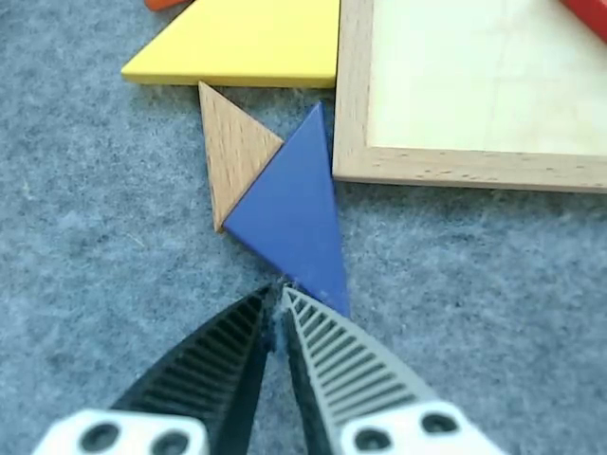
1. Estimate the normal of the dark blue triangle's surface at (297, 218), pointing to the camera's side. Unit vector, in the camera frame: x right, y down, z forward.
[-0.07, -0.09, -0.99]
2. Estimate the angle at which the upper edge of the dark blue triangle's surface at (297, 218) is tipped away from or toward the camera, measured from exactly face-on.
7° away
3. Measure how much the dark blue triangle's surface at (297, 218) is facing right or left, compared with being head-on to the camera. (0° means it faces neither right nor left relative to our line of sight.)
5° left
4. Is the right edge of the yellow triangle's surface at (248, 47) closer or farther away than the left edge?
closer
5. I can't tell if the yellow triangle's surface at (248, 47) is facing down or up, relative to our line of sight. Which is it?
up
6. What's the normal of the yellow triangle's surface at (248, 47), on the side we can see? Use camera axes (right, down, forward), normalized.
[-0.09, -0.09, -0.99]
